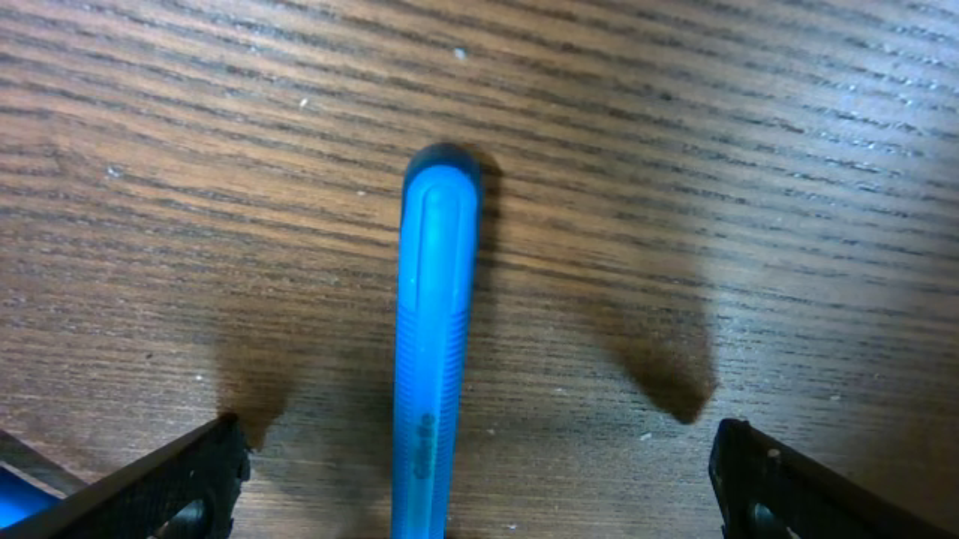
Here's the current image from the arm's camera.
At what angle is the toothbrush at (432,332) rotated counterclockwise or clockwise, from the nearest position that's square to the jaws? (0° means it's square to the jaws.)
6° clockwise
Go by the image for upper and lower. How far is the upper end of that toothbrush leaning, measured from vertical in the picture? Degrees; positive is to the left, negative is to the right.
-5
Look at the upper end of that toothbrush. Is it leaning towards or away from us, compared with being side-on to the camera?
towards us
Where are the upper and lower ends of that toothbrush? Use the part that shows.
(449,144) and (413,538)
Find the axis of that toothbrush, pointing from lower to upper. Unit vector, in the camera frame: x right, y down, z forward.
x=0.12, y=-0.87, z=-0.48
